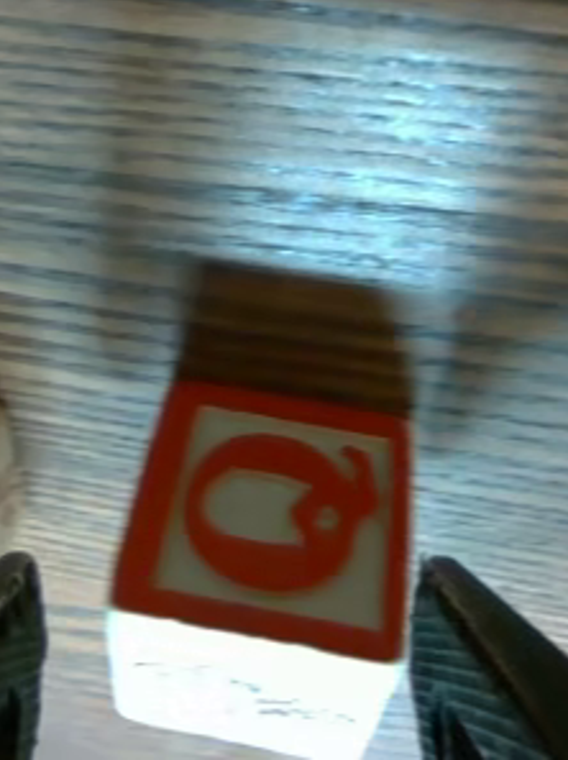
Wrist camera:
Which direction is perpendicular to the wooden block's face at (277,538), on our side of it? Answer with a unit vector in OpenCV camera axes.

[0.11, -0.57, -0.81]

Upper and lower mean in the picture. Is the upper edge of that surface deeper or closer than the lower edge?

Deeper

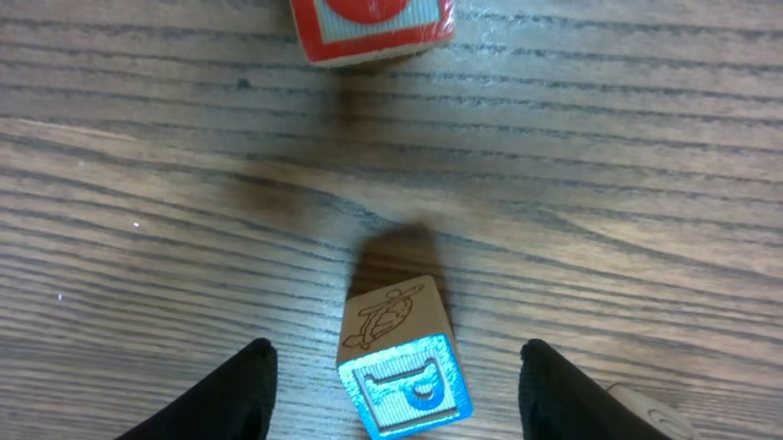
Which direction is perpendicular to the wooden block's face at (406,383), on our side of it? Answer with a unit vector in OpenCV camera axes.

[0.00, 0.33, -0.94]

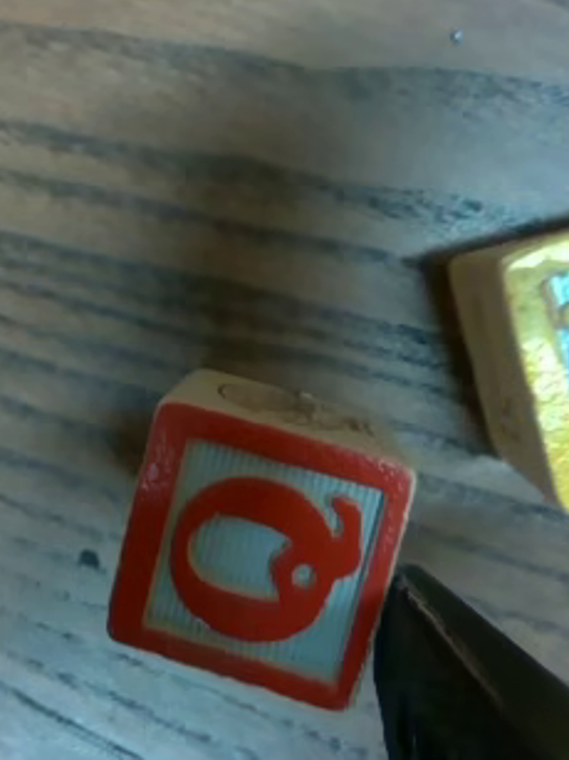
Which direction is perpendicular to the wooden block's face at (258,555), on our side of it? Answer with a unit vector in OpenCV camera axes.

[-0.01, 0.12, -0.99]

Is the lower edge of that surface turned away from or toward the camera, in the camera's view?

Away

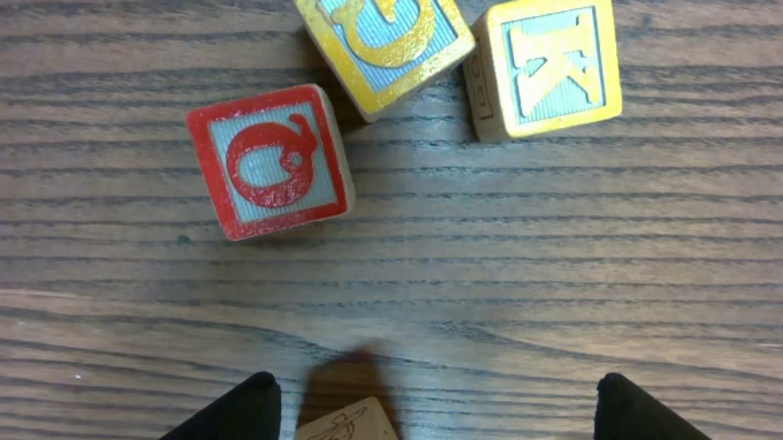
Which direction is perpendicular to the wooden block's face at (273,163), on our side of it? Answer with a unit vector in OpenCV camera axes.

[0.04, 0.15, -0.99]

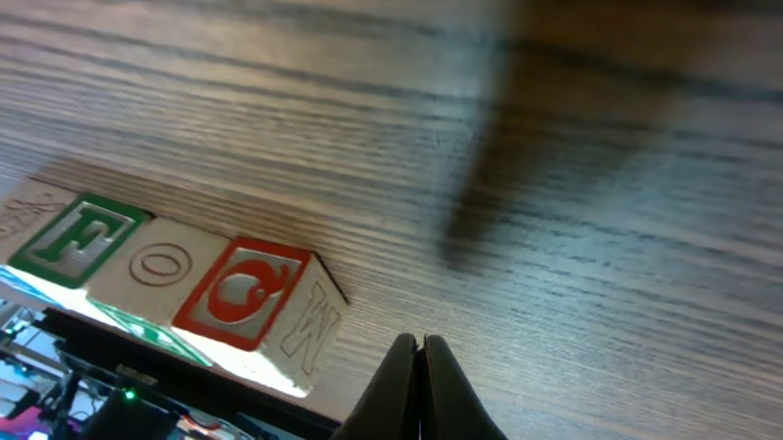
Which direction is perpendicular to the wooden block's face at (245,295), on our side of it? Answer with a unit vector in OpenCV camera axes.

[-0.21, -0.63, -0.75]

